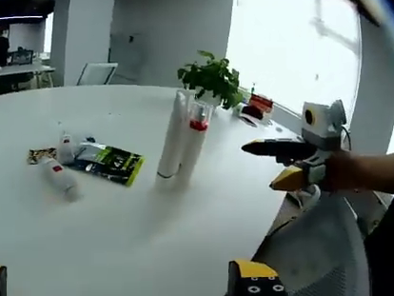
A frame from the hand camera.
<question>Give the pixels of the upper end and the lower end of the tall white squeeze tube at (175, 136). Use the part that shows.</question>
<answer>(183, 91) and (165, 180)</answer>
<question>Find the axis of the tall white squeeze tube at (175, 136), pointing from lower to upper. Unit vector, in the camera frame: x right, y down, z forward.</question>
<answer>(0.26, -0.88, -0.39)</answer>
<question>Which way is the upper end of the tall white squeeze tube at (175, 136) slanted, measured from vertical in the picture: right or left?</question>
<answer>Right</answer>
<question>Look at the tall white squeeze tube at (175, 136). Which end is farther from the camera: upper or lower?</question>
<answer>Lower</answer>
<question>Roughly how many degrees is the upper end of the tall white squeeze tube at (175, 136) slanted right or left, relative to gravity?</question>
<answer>2 degrees left</answer>
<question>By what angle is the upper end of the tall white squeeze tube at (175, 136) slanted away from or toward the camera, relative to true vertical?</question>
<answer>1 degree toward</answer>
